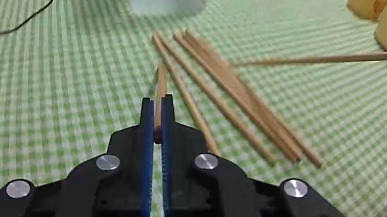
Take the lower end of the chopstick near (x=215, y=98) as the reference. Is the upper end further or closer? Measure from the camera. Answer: Further
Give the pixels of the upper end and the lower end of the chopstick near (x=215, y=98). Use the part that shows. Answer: (x=156, y=32) and (x=274, y=164)
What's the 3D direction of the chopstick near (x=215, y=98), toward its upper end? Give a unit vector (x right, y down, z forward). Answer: [-0.56, -0.69, 0.47]
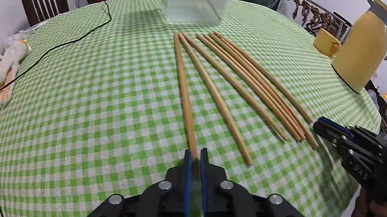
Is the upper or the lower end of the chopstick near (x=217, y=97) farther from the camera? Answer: The upper end
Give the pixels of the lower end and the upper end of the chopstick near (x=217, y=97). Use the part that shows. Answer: (x=251, y=164) and (x=178, y=33)
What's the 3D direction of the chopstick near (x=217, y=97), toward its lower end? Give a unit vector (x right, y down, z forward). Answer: [0.32, 0.76, -0.56]
